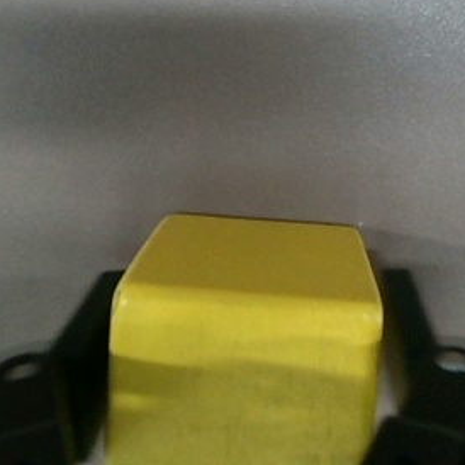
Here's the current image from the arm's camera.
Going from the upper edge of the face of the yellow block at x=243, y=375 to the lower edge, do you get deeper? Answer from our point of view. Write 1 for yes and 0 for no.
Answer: 1
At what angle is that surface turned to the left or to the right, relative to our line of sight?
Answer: 5 degrees to the left
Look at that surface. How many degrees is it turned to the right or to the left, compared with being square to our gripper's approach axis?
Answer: 1 degree to the left
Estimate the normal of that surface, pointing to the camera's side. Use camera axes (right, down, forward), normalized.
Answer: [-0.10, 0.27, -0.96]
